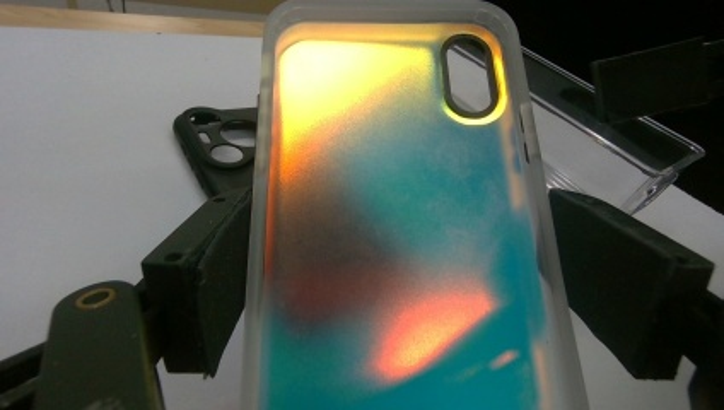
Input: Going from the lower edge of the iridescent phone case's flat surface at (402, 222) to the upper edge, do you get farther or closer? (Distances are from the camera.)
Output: farther
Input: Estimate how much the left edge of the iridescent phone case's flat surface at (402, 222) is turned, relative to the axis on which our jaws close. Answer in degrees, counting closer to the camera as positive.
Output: 0
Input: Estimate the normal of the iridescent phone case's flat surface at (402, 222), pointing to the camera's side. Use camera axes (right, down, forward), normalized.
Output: (-0.01, -0.23, -0.97)
